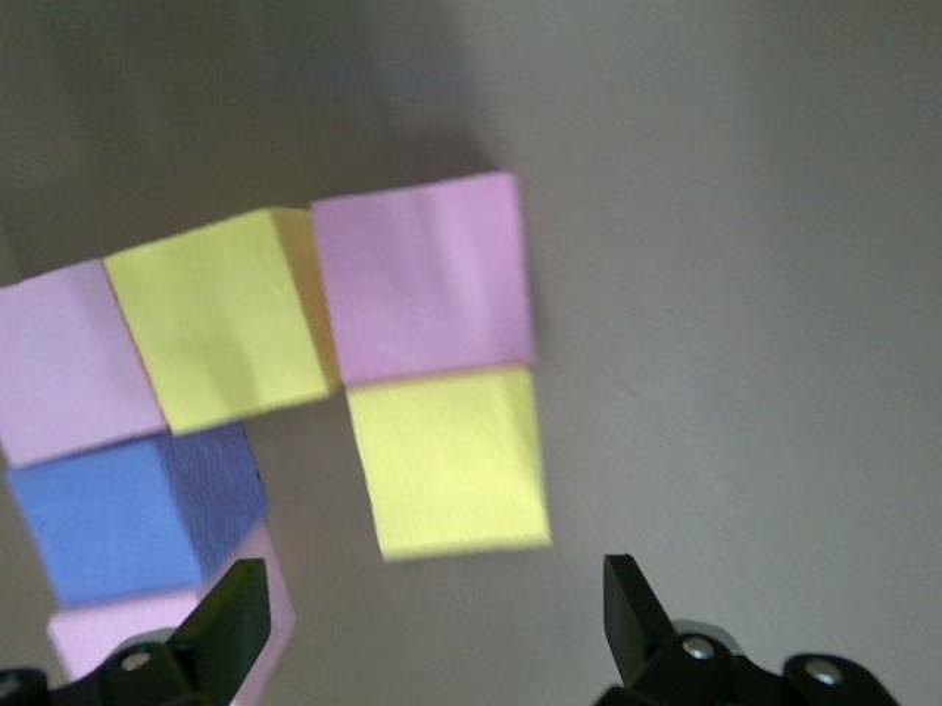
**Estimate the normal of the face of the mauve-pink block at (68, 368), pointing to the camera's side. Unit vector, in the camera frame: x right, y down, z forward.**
(-0.05, 0.24, -0.97)

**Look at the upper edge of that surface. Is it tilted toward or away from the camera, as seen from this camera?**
toward

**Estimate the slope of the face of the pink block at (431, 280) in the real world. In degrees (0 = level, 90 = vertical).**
2°

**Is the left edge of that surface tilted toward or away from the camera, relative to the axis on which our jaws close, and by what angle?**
away by 3°

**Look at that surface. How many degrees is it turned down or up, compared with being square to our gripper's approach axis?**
down by 4°

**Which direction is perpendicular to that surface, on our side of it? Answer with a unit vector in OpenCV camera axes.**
(-0.05, 0.18, -0.98)

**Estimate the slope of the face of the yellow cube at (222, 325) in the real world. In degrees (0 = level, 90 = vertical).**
3°

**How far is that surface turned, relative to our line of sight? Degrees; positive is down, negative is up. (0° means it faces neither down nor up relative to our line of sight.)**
11

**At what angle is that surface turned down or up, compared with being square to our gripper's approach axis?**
down by 6°

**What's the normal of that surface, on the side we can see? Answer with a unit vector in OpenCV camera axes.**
(0.00, 0.21, -0.98)

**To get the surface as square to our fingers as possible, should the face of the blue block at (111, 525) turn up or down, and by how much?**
turn it up by 6°

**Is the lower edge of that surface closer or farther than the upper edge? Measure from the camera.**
farther

